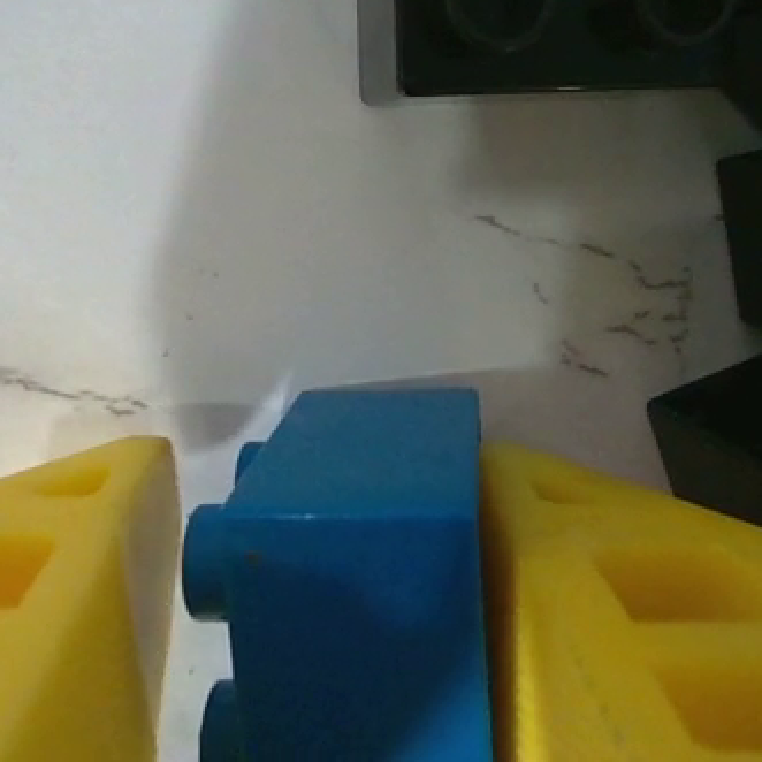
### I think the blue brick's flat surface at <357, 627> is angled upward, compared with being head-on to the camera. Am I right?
No.

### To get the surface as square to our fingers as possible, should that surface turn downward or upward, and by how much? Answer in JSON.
{"turn": "down", "degrees": 19}

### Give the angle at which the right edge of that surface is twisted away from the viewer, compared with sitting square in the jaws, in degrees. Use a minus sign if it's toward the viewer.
-4

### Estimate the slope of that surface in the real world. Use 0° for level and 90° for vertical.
14°.

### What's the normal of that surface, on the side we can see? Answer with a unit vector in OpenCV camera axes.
x=-0.02, y=0.36, z=-0.93

